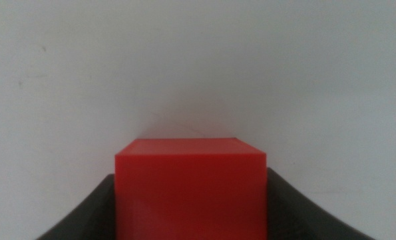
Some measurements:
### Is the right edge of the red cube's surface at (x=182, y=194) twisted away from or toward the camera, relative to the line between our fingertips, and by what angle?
Away from the camera by 4°.

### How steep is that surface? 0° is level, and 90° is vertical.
6°.

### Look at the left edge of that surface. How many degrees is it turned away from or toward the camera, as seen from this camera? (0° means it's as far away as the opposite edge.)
Toward the camera by 4°.

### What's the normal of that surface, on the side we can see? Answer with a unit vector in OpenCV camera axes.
[0.11, -0.01, -0.99]

